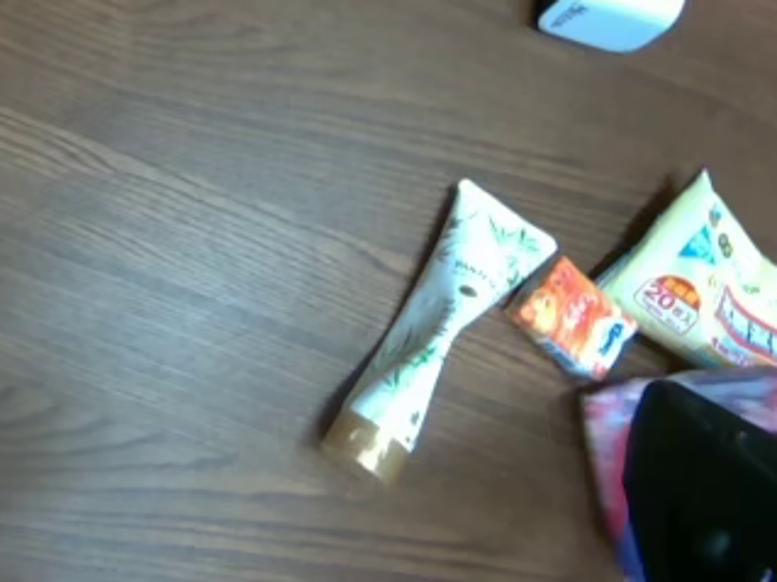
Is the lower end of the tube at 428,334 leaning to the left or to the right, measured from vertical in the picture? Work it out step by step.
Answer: Ends: lower 345,466; upper 509,204
Result: Left.
